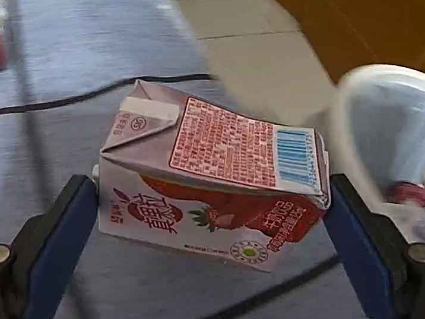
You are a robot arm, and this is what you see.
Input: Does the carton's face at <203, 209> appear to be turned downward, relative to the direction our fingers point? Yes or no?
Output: Yes
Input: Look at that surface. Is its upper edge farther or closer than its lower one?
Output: Closer
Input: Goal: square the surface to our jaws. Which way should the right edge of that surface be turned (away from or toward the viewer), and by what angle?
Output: Turn it away from the viewer by 3 deg
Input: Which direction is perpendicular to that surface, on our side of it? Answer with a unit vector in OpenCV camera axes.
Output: x=-0.05, y=0.72, z=-0.70
